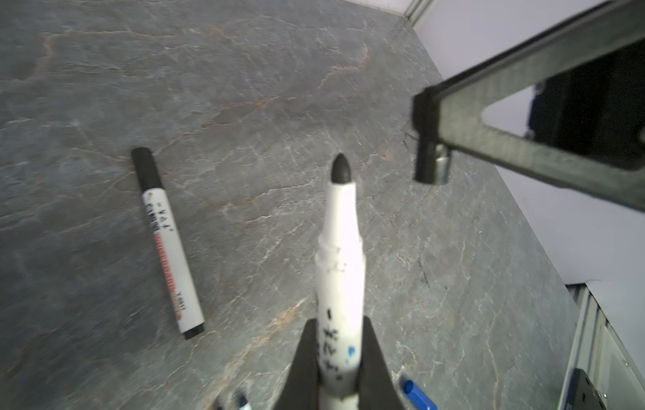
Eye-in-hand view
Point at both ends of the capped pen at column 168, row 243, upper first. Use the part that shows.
column 140, row 147 and column 195, row 336

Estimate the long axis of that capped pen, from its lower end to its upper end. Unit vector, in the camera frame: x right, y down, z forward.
(-0.41, -0.89, 0.18)

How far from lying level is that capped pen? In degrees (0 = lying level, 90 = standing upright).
0 deg

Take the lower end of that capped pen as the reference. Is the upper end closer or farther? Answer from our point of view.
farther

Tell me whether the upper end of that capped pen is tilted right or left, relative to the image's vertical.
left

